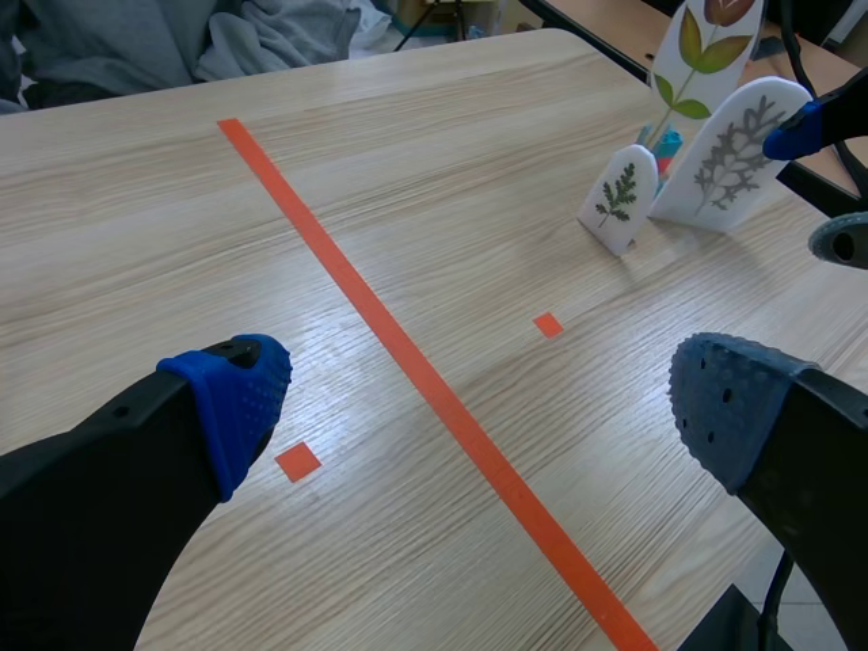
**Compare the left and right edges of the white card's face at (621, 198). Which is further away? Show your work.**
Normal (right, down, forward): [-0.78, 0.41, -0.46]
Result: the left edge

